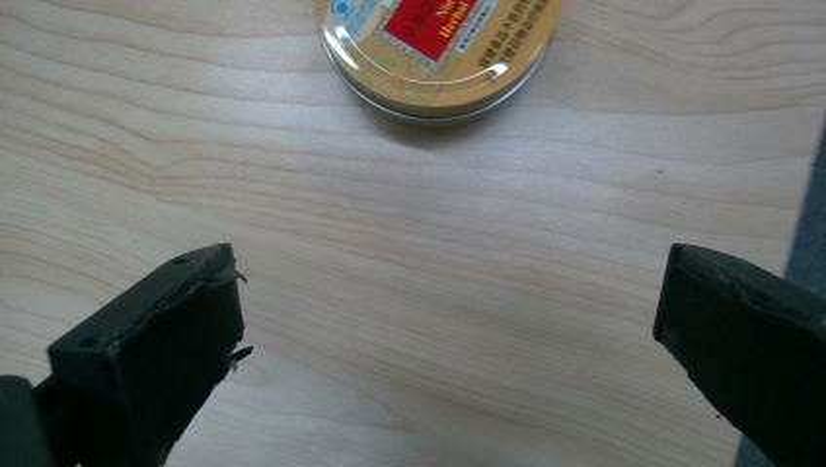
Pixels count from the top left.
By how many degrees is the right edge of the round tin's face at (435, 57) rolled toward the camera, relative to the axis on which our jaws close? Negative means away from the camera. 3
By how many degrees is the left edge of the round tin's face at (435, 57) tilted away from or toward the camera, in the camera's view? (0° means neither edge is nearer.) 0 deg
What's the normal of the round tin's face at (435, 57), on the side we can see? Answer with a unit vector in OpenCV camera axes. (-0.05, -0.05, -1.00)
